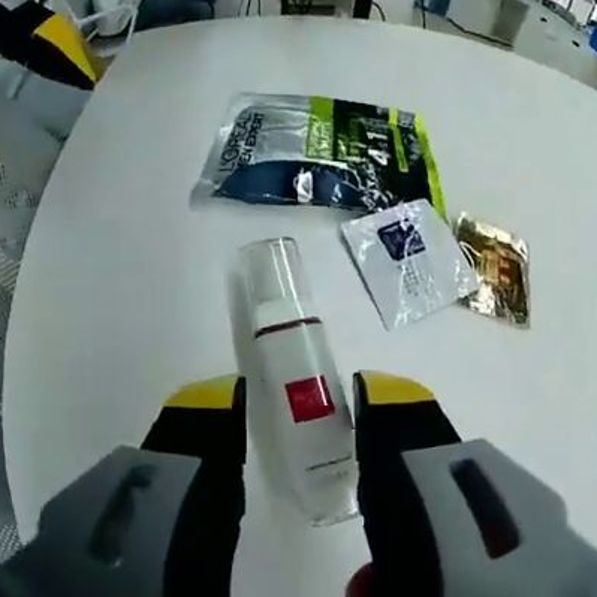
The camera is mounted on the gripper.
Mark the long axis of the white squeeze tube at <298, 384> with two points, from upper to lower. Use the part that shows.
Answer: <266, 240> and <335, 522>
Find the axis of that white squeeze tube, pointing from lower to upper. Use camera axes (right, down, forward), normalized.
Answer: (-0.23, -0.91, 0.34)
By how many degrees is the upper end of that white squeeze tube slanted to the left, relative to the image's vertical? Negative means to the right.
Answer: 14
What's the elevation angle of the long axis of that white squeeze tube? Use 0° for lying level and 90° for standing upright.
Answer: 0 degrees
